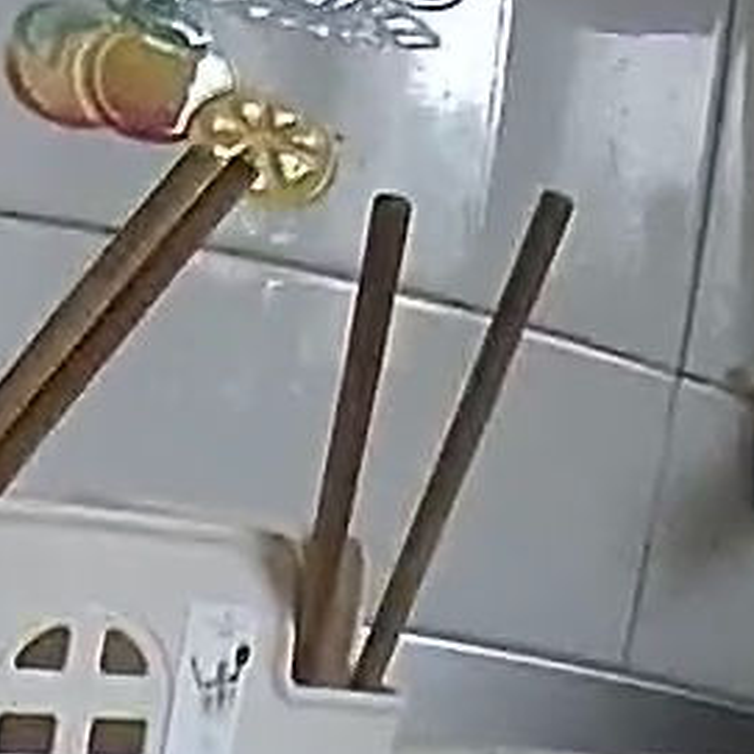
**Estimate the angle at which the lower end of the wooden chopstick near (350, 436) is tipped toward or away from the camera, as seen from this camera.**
33 degrees away from the camera.

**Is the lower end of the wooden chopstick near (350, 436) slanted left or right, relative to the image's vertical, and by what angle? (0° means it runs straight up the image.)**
10 degrees left.

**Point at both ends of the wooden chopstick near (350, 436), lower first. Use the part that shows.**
(304, 683) and (392, 192)

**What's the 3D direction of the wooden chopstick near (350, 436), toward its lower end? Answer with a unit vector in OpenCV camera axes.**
[-0.17, 0.85, 0.50]

